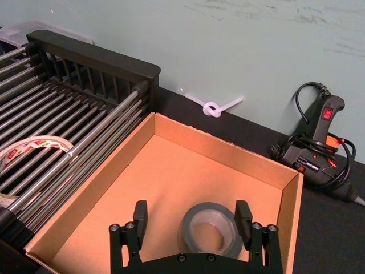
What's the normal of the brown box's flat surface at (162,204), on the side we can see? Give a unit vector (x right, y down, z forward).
[0.09, -0.69, -0.72]

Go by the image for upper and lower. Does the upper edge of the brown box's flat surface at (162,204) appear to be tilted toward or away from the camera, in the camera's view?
away

